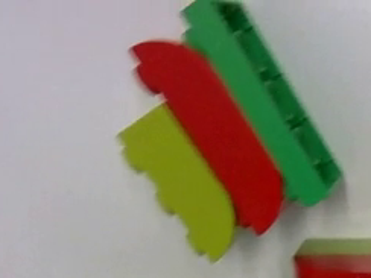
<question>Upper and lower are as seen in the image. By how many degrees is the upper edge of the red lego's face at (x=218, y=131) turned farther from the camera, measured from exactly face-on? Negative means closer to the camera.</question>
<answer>-9</answer>
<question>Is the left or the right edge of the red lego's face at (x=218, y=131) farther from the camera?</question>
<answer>left</answer>
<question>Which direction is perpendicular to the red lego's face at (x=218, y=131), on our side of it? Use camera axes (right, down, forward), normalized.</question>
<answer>[-0.37, 0.16, -0.92]</answer>
